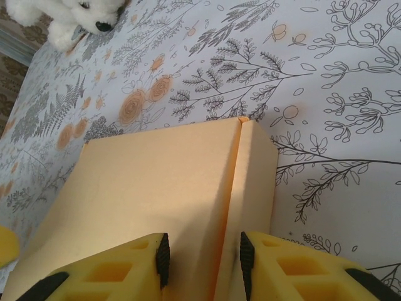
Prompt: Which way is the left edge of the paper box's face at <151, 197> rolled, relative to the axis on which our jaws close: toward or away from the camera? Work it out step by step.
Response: Normal (right, down, forward): (-0.53, -0.48, -0.70)
Line between the fingertips: (1.00, -0.02, -0.01)
Result: Away from the camera.

